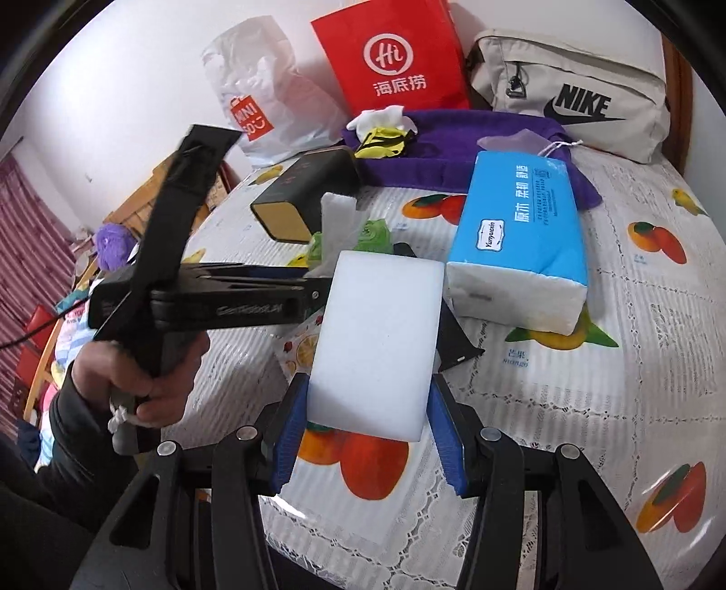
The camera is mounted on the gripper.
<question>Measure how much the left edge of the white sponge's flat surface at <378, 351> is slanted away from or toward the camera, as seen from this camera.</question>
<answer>away by 5°</answer>
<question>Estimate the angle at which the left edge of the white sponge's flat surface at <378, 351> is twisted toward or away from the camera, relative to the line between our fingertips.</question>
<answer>away by 7°</answer>
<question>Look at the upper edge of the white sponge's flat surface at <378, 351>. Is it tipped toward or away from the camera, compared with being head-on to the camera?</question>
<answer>away</answer>
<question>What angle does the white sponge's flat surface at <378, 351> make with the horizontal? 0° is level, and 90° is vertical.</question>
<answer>19°</answer>
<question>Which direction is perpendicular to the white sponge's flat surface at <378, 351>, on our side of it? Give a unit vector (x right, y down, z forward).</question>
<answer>(-0.14, -0.38, -0.91)</answer>
